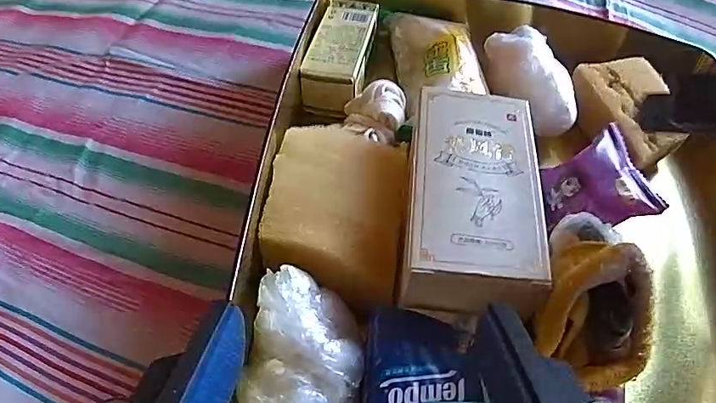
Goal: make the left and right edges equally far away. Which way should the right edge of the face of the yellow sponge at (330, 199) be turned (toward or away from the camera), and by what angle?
Turn it toward the camera by 4 deg.
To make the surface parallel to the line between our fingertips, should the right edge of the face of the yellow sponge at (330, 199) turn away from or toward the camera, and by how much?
Turn it toward the camera by 5 deg.
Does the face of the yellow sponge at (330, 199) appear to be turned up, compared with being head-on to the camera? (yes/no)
Yes.
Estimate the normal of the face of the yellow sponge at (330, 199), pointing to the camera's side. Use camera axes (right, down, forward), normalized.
(0.10, -0.61, -0.78)
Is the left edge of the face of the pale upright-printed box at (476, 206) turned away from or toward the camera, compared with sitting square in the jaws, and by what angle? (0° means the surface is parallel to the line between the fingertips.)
Toward by 2 deg.
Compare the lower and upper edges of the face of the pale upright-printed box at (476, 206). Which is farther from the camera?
Upper.
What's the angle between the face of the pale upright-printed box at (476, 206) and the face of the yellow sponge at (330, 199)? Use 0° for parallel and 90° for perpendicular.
3 deg.
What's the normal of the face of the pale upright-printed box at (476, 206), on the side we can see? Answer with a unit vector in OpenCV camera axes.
(0.05, -0.60, -0.80)
